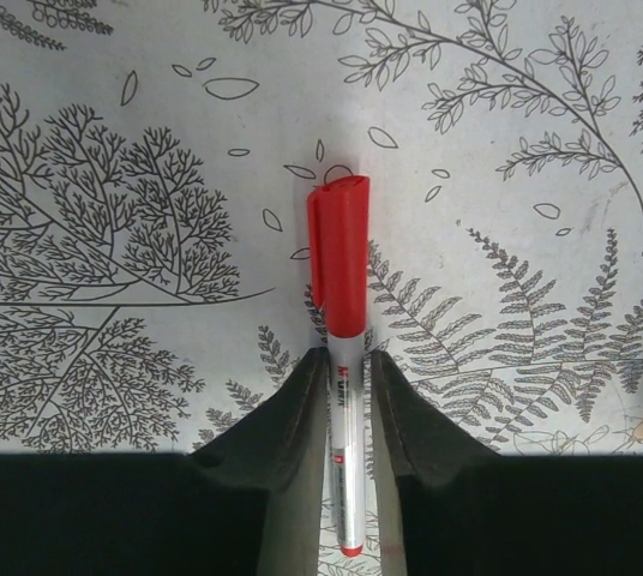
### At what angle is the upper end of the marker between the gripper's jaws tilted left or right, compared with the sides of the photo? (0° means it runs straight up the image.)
2 degrees left

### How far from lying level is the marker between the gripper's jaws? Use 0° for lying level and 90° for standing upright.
0 degrees

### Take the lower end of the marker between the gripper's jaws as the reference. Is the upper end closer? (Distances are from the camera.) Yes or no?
yes

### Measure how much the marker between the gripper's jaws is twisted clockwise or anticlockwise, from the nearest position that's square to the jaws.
1 degree anticlockwise

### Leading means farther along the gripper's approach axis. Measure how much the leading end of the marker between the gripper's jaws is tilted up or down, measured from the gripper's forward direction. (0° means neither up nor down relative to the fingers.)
70 degrees up

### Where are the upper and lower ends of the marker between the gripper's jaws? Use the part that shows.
(x=339, y=177) and (x=349, y=556)

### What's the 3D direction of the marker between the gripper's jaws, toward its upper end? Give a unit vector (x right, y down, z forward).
x=-0.04, y=-0.87, z=-0.49

